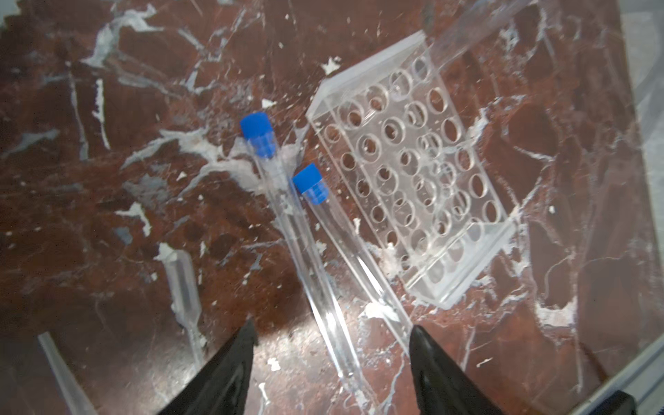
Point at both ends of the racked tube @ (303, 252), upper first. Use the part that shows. (251, 114) and (365, 413)
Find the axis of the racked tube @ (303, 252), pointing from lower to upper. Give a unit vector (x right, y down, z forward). x=-0.36, y=-0.93, z=-0.10
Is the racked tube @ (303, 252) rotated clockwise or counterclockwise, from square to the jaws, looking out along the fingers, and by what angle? CCW by 22 degrees
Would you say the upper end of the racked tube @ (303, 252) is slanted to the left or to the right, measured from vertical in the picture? Left
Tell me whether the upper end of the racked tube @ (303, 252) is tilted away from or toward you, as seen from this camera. Toward
